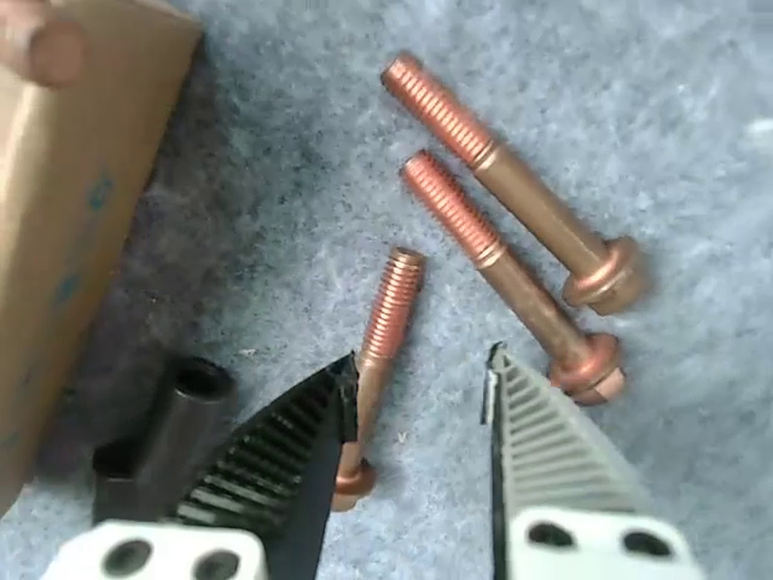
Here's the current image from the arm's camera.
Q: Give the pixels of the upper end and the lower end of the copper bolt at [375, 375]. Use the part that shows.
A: [403, 248] and [344, 512]
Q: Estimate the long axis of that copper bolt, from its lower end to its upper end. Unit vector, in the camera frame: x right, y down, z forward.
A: x=0.20, y=-0.90, z=-0.38
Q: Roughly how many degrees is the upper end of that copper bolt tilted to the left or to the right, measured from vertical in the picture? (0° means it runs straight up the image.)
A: 13 deg right
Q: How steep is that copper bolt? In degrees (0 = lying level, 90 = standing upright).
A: 0 deg
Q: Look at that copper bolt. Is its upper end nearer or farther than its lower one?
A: nearer
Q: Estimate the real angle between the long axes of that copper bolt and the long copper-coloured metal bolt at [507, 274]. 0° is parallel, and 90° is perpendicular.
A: 53 deg
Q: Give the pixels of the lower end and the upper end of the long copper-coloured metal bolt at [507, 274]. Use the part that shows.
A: [610, 398] and [410, 158]
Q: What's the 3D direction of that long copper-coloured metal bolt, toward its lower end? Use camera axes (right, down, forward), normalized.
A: x=0.65, y=0.72, z=0.23
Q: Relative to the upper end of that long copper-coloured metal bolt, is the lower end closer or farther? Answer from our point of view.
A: farther
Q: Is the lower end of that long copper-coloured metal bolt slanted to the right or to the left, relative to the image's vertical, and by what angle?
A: 40 deg right
